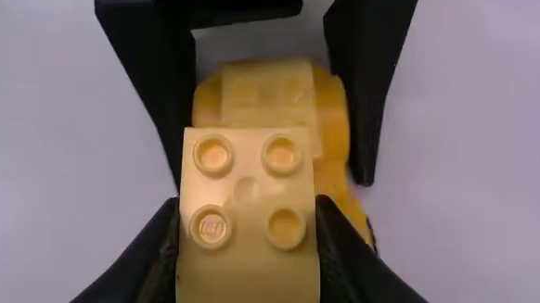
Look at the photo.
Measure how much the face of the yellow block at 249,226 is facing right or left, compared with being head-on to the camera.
0 degrees
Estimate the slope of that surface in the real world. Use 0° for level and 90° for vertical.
12 degrees
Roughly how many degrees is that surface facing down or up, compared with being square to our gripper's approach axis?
up by 45 degrees
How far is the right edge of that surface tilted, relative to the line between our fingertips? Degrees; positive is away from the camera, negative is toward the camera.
0
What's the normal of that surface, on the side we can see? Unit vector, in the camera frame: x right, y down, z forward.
(0.05, -0.15, -0.99)
